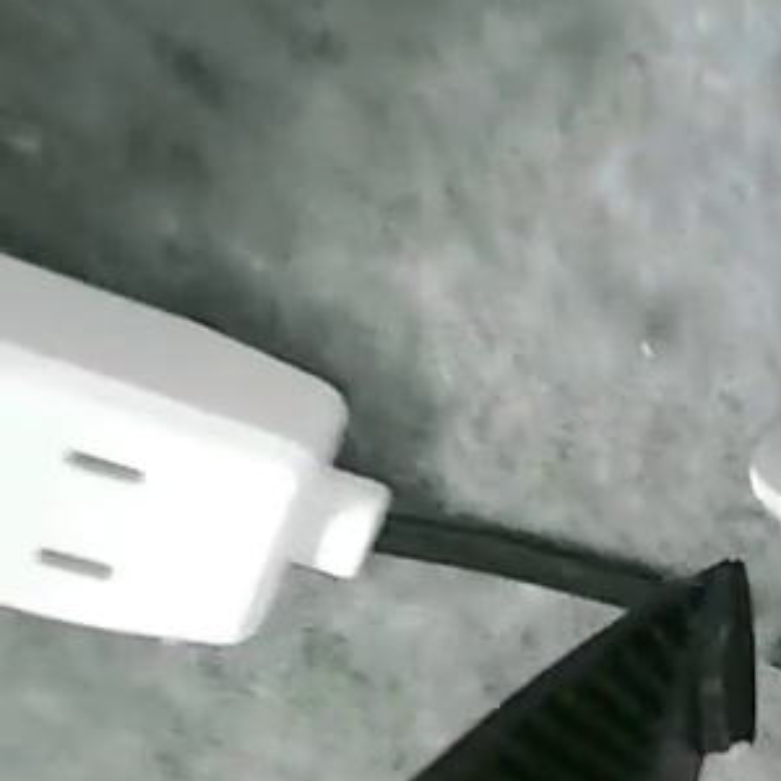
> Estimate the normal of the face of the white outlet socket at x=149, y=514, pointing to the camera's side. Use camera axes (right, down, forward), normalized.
x=-0.11, y=0.46, z=-0.88
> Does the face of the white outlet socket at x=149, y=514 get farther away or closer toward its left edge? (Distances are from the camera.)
farther away
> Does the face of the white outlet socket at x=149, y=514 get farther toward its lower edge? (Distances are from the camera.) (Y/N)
Y
